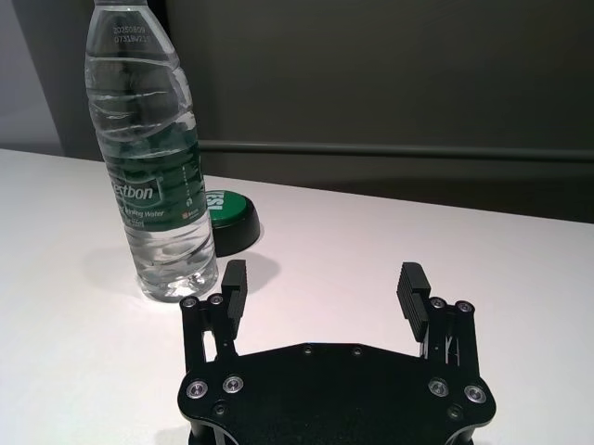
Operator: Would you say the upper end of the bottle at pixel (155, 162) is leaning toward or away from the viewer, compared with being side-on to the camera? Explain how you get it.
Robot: Ends: upper (126, 0); lower (180, 300)
Axis, lower to upper (right, down, forward): [0.01, -0.88, -0.47]
Result: Toward the viewer.
